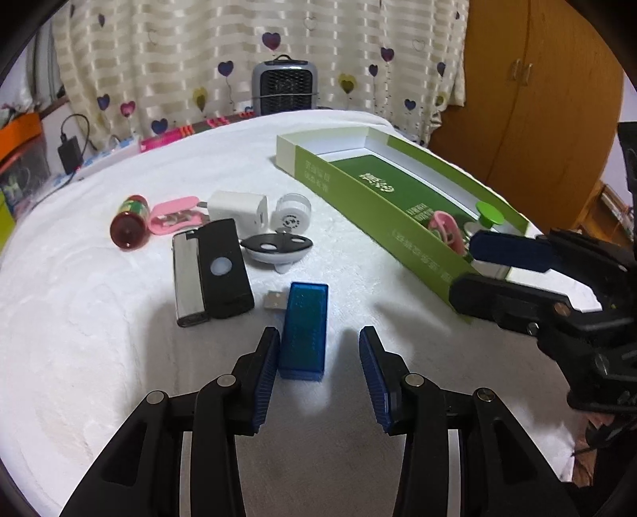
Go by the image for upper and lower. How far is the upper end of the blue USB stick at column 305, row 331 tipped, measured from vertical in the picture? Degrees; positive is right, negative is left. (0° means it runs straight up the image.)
5
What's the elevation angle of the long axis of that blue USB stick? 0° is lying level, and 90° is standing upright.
0 degrees
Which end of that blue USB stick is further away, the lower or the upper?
upper
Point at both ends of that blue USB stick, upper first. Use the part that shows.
column 309, row 283 and column 300, row 380
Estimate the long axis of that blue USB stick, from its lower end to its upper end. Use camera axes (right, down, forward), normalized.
x=0.06, y=-0.74, z=0.67
